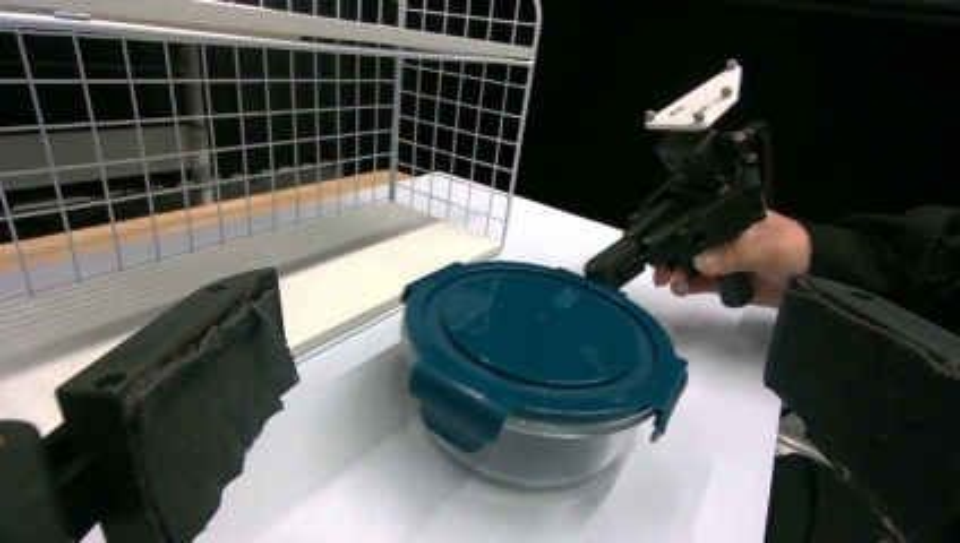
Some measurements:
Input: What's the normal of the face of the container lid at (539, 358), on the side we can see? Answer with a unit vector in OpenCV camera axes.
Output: (0.16, -0.88, -0.44)
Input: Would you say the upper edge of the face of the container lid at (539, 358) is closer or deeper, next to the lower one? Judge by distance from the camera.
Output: Deeper.
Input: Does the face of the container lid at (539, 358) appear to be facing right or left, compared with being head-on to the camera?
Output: Right.
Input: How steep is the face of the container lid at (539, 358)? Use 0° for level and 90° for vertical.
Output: 2 degrees.
